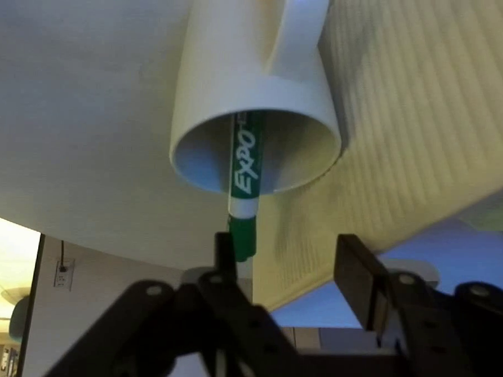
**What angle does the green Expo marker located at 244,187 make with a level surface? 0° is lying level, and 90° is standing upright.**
46 degrees.

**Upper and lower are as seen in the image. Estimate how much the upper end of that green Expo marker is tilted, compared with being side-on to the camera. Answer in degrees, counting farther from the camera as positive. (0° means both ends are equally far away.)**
-18

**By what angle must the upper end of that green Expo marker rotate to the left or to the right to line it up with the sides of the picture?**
Turn it 2 degrees left.

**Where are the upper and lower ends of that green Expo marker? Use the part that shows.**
247,111 and 241,262

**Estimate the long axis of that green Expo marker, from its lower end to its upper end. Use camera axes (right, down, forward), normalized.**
[0.04, -0.95, -0.30]

